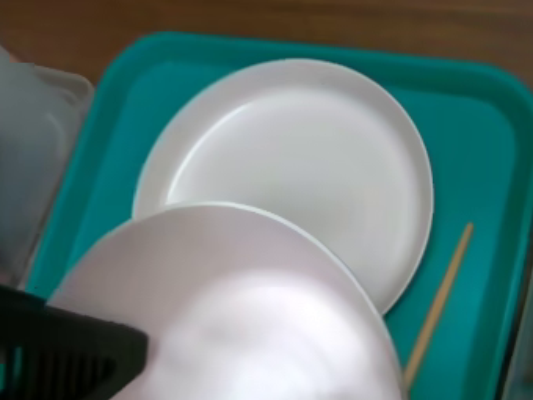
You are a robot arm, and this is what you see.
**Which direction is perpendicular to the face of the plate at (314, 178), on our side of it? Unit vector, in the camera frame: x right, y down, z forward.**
[-0.35, -0.30, -0.89]

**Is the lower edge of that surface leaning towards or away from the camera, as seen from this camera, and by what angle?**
towards by 21°

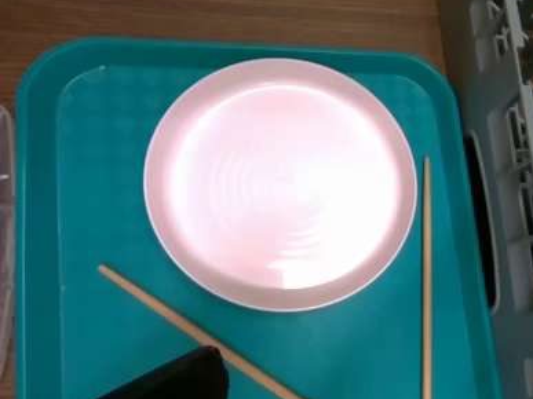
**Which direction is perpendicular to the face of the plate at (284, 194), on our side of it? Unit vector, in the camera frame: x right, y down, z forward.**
[0.02, -0.20, -0.98]

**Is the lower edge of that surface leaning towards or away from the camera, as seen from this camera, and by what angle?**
towards by 12°

